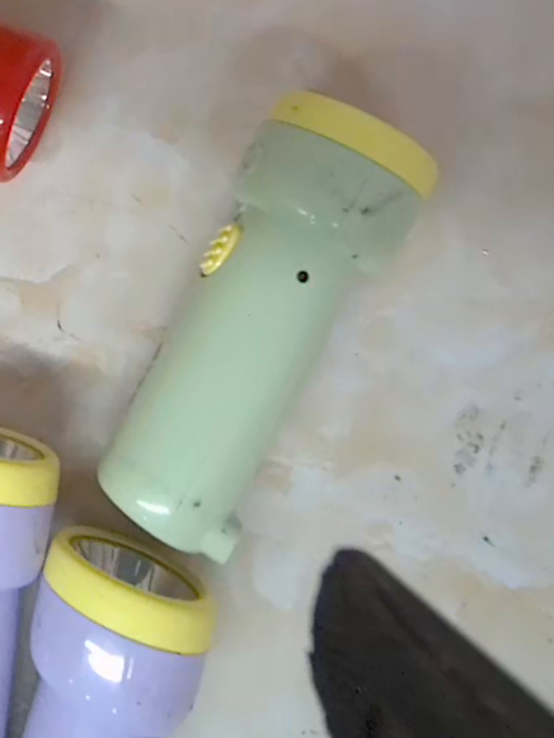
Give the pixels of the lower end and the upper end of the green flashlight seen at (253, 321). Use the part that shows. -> (141, 526) and (367, 114)
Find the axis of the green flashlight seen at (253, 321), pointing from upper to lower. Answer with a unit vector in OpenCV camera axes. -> x=-0.51, y=0.86, z=0.04
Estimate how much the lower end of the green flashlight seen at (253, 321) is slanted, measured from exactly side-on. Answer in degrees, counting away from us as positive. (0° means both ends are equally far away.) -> 1
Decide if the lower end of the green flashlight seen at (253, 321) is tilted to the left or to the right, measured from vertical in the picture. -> Left.
